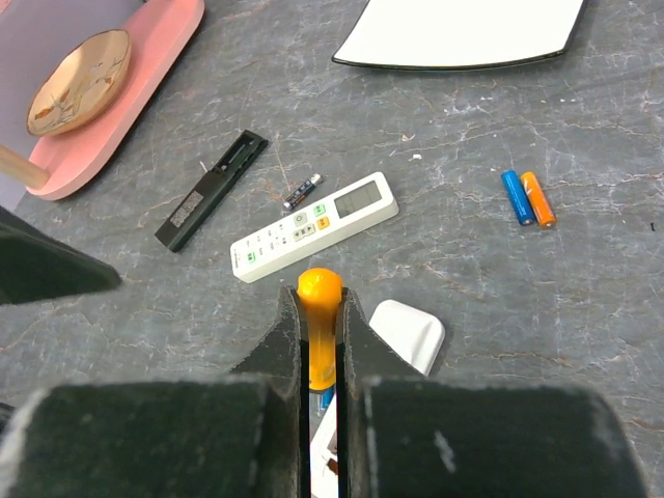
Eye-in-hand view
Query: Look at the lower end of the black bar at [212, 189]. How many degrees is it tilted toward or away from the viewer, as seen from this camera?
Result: Toward the viewer by 7°
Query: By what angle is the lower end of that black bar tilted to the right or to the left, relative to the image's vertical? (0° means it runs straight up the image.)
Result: To the left by 40°
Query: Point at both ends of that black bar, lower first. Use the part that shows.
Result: [165, 246] and [259, 133]
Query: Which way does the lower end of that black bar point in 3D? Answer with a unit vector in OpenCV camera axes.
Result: [-0.59, 0.79, -0.18]
